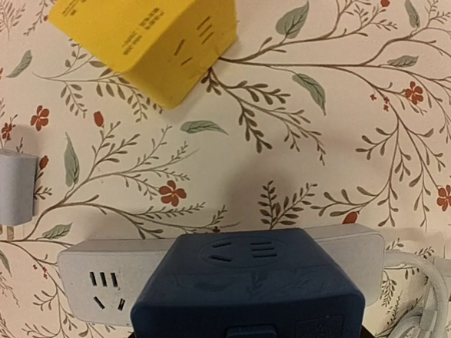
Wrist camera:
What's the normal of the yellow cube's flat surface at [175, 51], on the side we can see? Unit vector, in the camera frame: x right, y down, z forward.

(0.79, 0.61, -0.07)

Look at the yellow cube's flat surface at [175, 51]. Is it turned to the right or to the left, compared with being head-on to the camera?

to the right

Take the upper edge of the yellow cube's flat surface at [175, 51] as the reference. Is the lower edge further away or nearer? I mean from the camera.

further away

